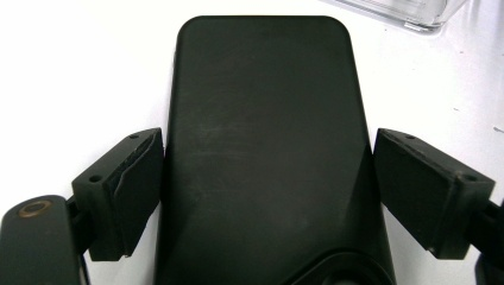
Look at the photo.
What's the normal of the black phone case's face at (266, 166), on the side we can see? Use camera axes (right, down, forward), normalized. x=0.03, y=-0.29, z=-0.96
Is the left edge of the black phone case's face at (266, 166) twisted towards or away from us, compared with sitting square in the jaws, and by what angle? 2 degrees towards us.
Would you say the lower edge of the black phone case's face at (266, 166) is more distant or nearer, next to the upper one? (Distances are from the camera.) Nearer.
